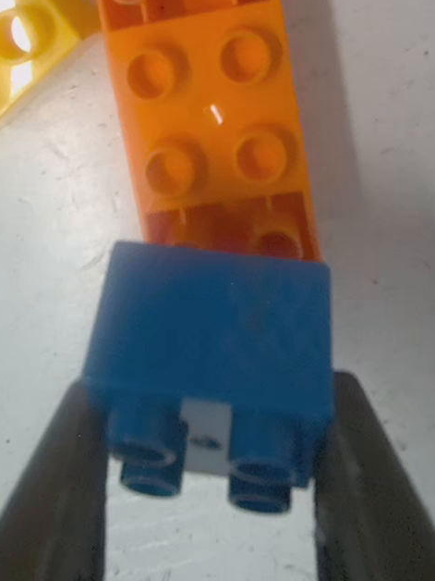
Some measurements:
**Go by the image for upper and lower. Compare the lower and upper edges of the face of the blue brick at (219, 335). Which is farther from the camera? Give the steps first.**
Normal (right, down, forward): x=0.02, y=-0.32, z=-0.95
Result: the upper edge

